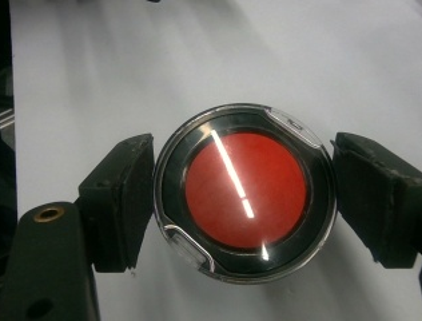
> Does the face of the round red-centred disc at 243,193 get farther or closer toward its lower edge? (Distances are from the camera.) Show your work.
Normal (right, down, forward): x=-0.08, y=-0.38, z=-0.92
Result: closer
